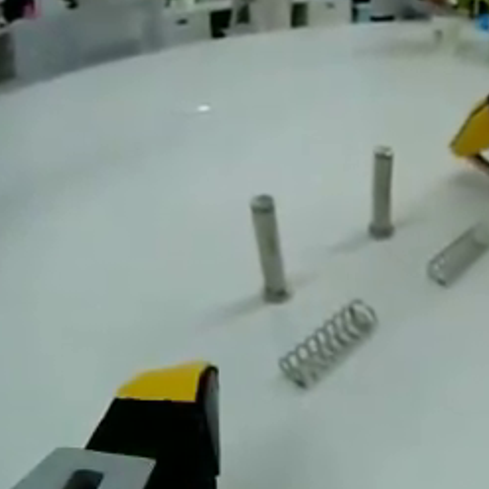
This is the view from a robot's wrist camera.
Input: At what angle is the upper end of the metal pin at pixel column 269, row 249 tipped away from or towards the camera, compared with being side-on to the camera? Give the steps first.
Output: Ends: upper column 261, row 195; lower column 279, row 302
Axis, lower to upper (right, down, forward): [-0.15, -0.80, -0.58]
Result: Towards the camera by 37°.
